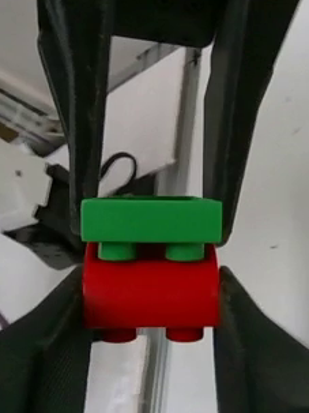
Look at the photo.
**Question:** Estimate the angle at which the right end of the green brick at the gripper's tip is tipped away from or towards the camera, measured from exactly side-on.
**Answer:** towards by 2 degrees

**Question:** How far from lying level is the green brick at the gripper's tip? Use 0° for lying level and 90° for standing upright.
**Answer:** 45 degrees

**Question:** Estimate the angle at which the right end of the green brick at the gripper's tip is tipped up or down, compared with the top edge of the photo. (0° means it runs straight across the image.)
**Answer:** down by 1 degree

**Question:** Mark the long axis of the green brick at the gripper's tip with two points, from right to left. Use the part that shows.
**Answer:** (221,222) and (82,220)

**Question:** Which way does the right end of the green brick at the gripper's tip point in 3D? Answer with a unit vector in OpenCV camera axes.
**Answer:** [1.00, 0.01, -0.02]

